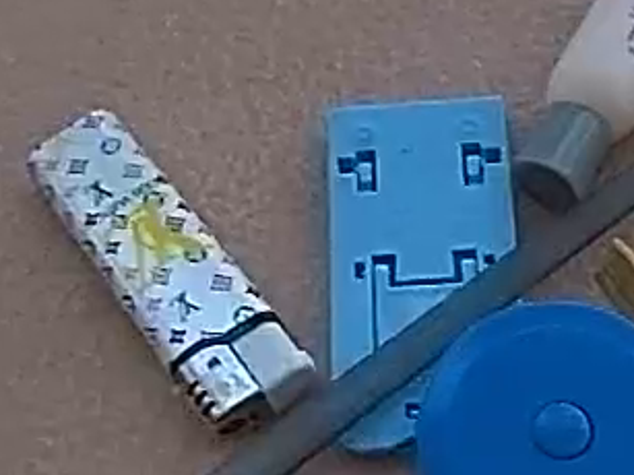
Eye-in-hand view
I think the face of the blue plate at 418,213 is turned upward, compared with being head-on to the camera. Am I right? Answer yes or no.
yes
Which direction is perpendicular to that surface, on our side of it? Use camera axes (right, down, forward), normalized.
(-0.13, -0.49, -0.86)
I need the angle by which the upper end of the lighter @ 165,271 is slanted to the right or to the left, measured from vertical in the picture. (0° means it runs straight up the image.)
left by 36 degrees
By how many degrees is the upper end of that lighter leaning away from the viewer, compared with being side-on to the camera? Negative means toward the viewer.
35
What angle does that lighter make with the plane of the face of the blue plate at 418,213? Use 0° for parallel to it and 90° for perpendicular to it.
3 degrees
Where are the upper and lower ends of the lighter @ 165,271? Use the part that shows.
61,127 and 270,416
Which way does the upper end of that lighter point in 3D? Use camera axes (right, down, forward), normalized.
(-0.54, -0.66, 0.52)
